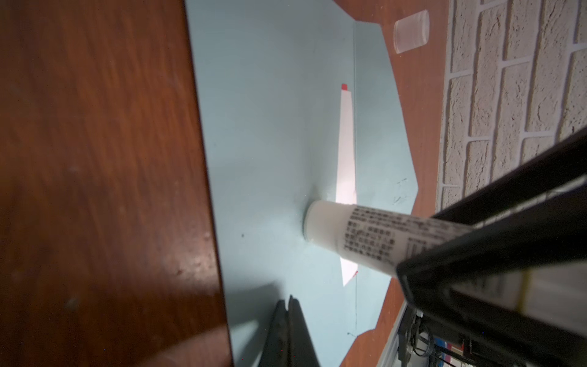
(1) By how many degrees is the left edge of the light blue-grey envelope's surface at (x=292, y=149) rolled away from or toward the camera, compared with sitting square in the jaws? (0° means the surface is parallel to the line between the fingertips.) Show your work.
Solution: Normal (right, down, forward): x=0.76, y=0.07, z=-0.64
Line between the fingertips: x=1.00, y=0.00, z=0.04
Result: 47 degrees toward
